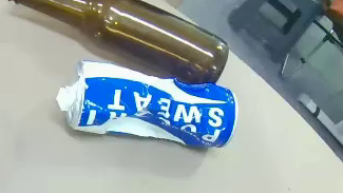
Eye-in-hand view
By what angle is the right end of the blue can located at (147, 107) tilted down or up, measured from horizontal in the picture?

down by 11°

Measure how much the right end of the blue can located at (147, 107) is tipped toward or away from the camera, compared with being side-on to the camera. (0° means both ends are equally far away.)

away by 23°

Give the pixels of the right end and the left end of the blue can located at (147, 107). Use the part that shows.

(235, 127) and (58, 92)

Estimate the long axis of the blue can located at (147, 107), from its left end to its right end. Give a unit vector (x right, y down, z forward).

x=0.89, y=0.19, z=0.42

